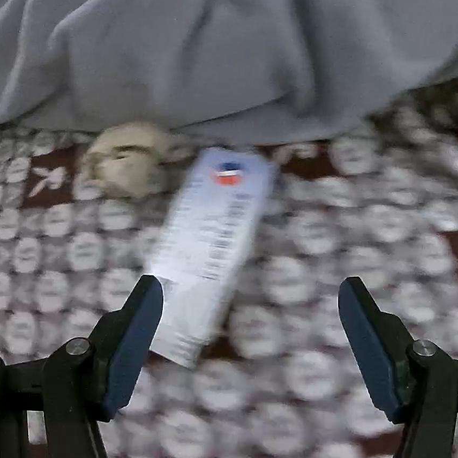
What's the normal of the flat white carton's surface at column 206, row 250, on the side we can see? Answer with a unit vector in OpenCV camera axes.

x=-0.05, y=-0.46, z=-0.89

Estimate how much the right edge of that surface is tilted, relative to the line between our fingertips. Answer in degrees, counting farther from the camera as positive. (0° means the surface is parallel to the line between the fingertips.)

-1

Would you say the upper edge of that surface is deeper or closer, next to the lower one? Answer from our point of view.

Deeper.

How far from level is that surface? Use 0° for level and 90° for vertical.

2 degrees.

